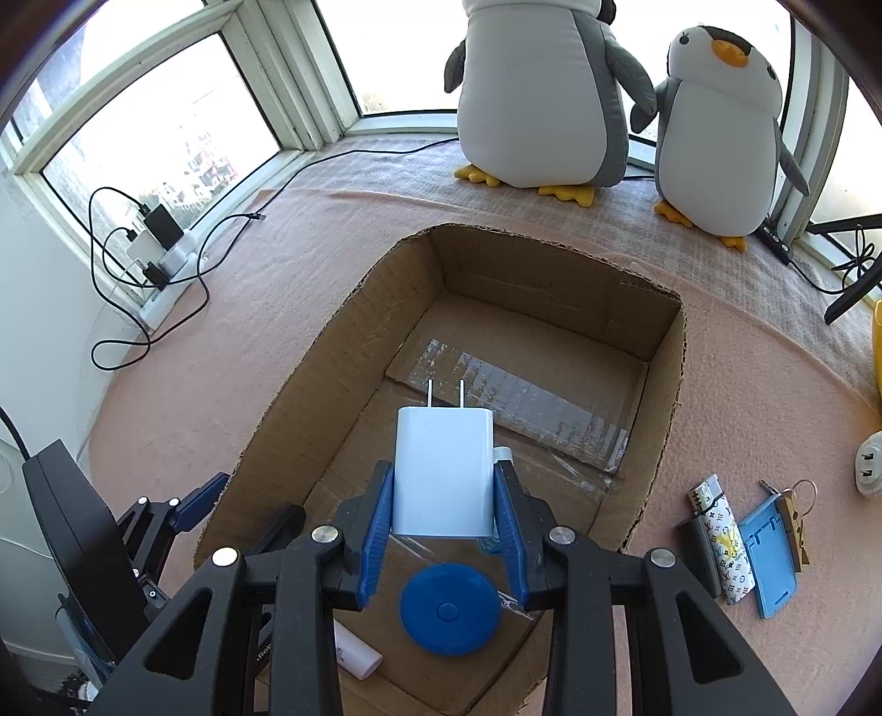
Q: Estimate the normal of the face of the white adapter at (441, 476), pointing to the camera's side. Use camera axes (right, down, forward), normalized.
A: (-0.02, -0.46, -0.89)
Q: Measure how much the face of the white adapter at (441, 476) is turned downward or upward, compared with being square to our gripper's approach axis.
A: Up by 38°
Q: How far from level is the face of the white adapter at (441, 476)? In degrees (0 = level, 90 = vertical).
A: 11°
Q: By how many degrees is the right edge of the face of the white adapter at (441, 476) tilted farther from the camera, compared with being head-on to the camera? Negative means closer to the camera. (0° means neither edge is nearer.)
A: -1
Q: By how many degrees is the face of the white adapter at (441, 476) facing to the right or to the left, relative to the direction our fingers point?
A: Left by 2°
